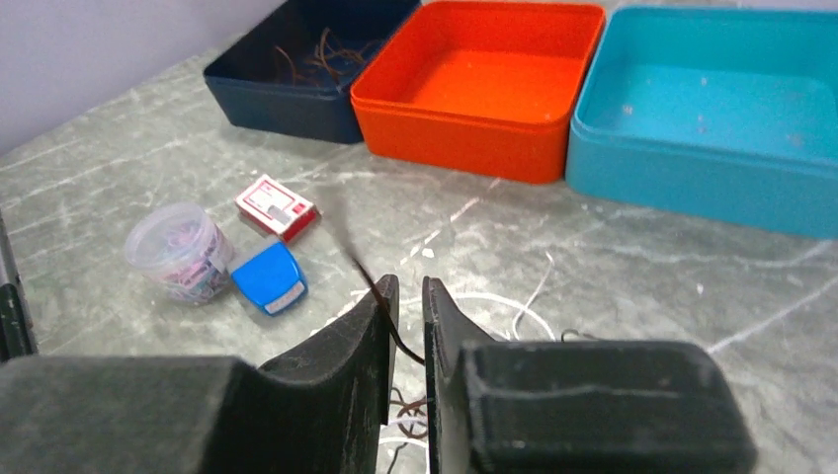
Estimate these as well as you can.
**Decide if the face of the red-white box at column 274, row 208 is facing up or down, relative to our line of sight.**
Up

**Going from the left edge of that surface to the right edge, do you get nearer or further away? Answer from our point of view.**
Nearer

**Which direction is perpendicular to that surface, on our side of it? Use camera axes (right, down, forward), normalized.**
x=-0.17, y=-0.61, z=-0.77

